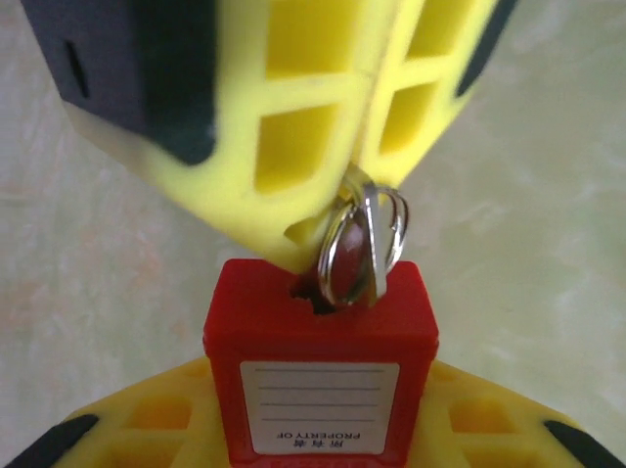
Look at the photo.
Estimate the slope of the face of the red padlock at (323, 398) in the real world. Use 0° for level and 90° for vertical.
43 degrees
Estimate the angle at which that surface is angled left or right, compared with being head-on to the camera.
1 degree right
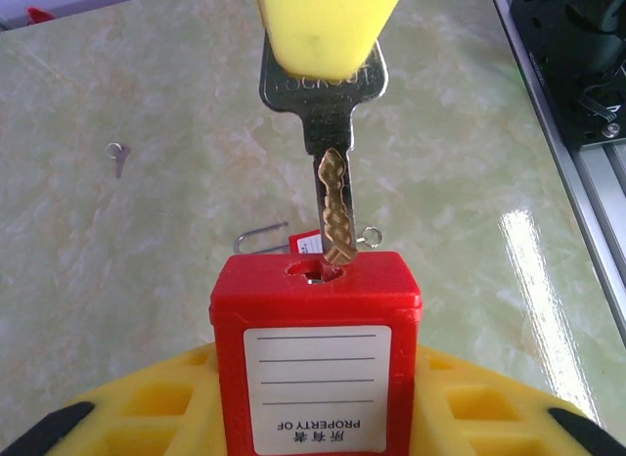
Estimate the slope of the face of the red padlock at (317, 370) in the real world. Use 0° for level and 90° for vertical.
39 degrees
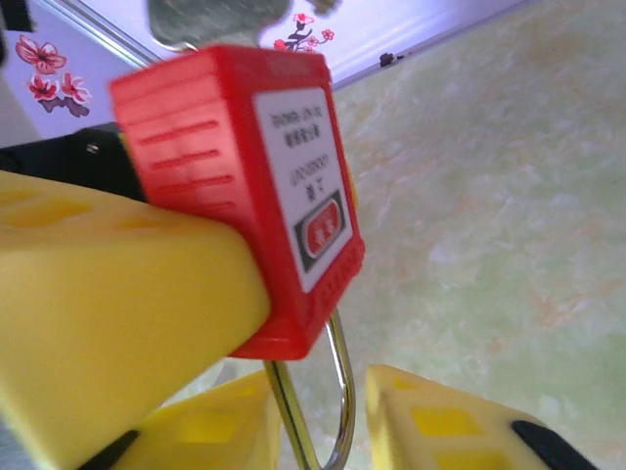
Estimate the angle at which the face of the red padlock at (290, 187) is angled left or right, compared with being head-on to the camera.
61 degrees right
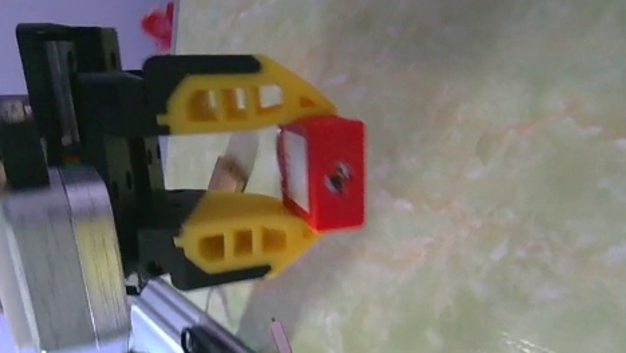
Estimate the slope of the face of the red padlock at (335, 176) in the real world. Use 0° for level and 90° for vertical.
67 degrees
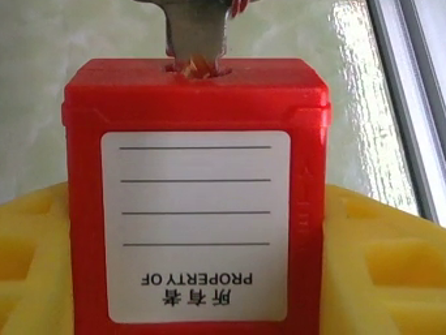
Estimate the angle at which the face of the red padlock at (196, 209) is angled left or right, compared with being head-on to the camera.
2 degrees right
